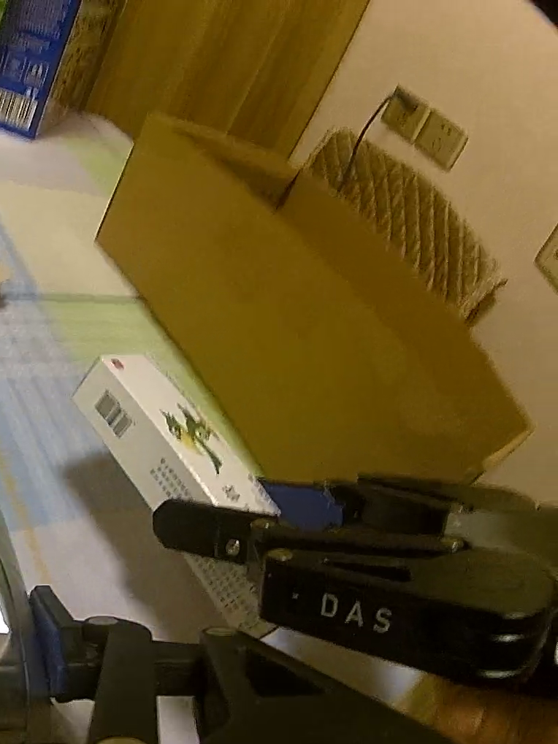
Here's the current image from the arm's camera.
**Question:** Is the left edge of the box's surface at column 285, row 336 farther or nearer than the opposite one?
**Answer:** Farther

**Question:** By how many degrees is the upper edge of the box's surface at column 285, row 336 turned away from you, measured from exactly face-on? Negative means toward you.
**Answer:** -1

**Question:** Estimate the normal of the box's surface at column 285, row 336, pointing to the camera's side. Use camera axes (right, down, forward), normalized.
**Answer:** [-0.59, 0.06, -0.80]

